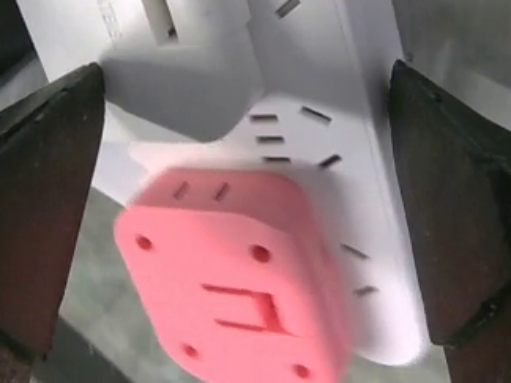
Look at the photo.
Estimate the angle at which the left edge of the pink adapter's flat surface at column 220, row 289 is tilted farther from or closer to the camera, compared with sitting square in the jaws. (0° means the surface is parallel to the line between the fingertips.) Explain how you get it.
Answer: Normal (right, down, forward): x=-0.36, y=0.63, z=-0.68
Line between the fingertips: x=1.00, y=0.01, z=-0.03
Result: 20 degrees farther.
